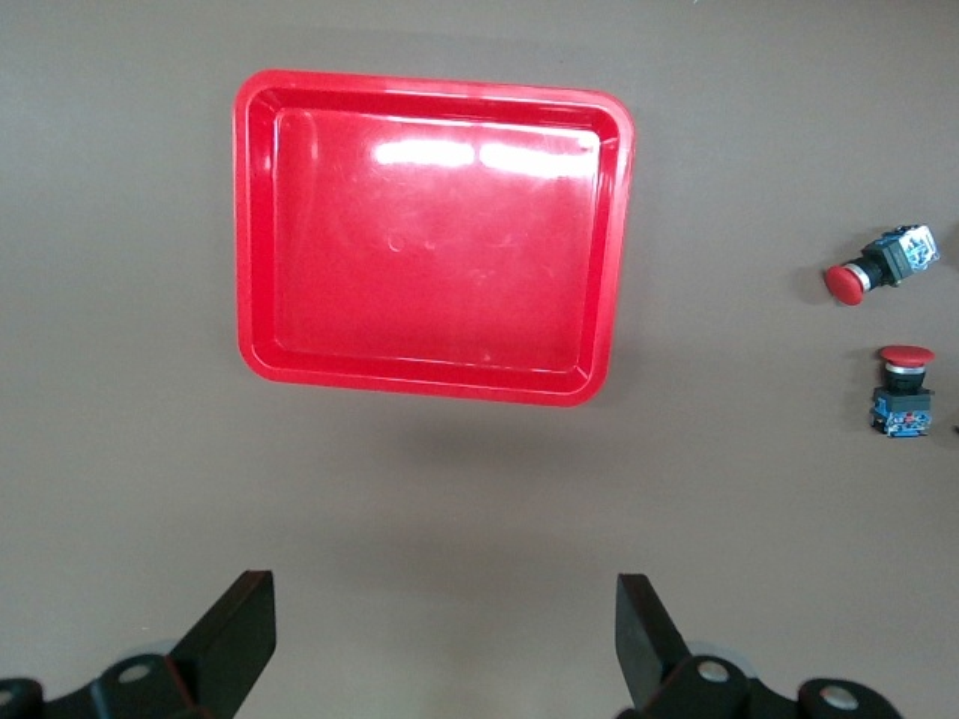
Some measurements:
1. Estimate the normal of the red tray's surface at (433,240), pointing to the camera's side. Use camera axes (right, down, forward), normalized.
(-0.06, 0.21, -0.97)
